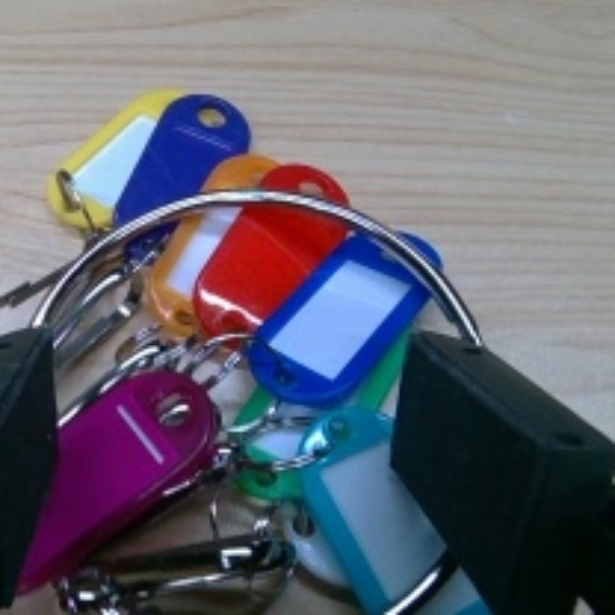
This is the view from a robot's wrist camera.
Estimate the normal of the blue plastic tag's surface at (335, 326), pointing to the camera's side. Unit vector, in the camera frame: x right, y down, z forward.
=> [0.20, -0.44, -0.88]
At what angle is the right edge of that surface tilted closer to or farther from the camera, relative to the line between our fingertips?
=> 0 deg
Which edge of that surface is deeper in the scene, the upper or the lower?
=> the upper edge
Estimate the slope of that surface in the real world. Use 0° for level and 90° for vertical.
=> 6 deg
